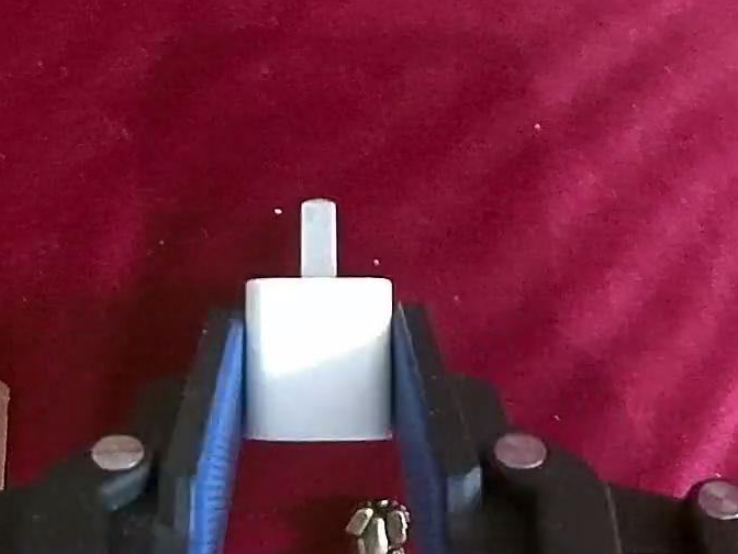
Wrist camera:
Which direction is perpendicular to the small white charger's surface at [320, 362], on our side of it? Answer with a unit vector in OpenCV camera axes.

(0.07, -0.03, -1.00)

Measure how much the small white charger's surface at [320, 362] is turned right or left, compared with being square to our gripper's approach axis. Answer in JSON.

{"direction": "none", "degrees": 0}

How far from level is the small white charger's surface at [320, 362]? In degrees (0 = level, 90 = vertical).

8 degrees.

